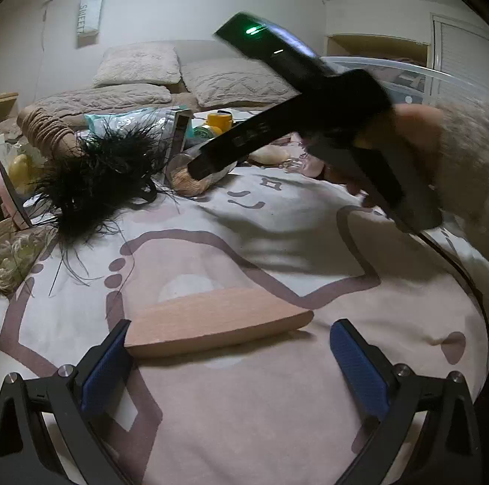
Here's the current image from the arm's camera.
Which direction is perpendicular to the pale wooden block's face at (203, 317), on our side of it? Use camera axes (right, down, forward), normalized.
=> (-0.01, -0.88, -0.47)
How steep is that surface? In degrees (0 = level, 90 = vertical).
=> 10 deg.
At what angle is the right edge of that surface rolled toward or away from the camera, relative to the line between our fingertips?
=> 3 deg toward.
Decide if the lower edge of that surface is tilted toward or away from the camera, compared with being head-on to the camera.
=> Toward.
